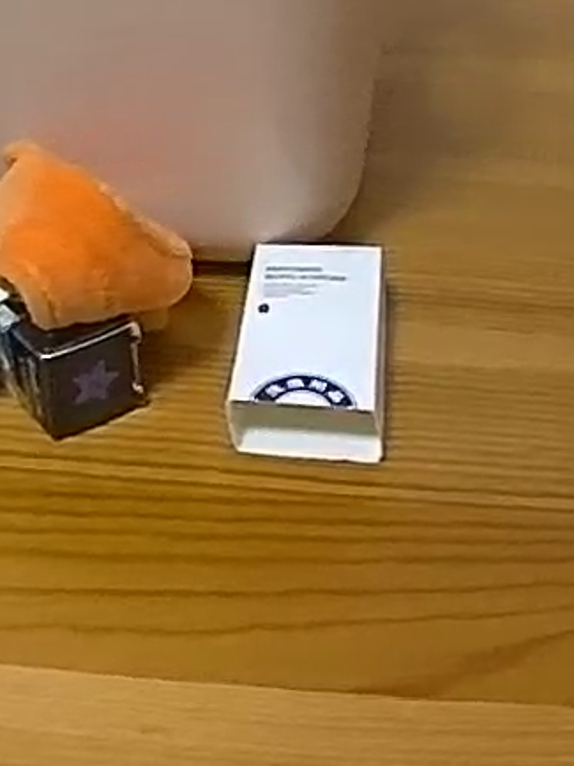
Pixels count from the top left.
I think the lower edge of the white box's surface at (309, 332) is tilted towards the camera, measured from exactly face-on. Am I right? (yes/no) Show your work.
Normal (right, down, forward): (0.02, -0.75, -0.66)
Result: Yes
